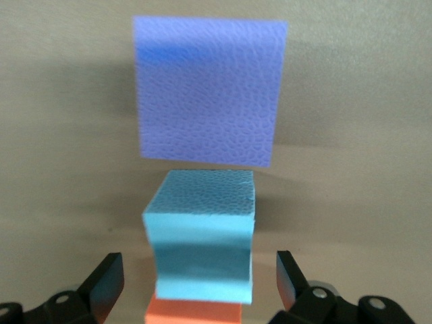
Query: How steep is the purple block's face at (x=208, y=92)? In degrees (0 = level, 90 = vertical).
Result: 2 degrees
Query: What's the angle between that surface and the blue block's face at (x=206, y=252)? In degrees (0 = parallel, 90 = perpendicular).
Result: 1 degree
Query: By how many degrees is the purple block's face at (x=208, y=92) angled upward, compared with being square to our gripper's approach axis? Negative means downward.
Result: -14
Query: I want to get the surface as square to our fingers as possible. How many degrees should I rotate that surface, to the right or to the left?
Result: turn it to the right by 7 degrees
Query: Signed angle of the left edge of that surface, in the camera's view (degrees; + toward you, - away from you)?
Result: -8
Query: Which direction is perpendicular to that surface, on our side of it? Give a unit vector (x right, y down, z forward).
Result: x=-0.11, y=0.35, z=-0.93
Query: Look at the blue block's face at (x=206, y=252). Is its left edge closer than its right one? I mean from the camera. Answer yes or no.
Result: no
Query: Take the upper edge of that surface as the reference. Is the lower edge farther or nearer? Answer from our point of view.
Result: farther
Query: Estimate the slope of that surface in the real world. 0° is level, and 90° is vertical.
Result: 1 degree
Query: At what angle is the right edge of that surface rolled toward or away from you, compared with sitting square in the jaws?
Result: toward me by 7 degrees
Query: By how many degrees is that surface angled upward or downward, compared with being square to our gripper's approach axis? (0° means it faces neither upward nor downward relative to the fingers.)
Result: downward by 14 degrees
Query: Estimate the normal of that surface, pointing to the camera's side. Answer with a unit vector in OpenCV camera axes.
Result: x=-0.12, y=0.35, z=-0.93
